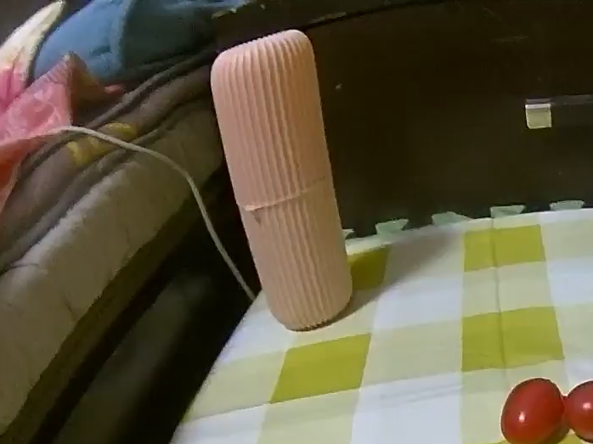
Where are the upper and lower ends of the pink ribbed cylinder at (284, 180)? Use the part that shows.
(264, 36) and (316, 326)
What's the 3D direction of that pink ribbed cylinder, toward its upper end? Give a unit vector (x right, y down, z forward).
[-0.23, -0.91, -0.35]
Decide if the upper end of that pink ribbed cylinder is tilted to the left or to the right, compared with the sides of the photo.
Left.
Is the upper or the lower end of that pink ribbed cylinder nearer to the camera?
Upper.
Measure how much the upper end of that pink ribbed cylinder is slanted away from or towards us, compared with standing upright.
1 degree towards.
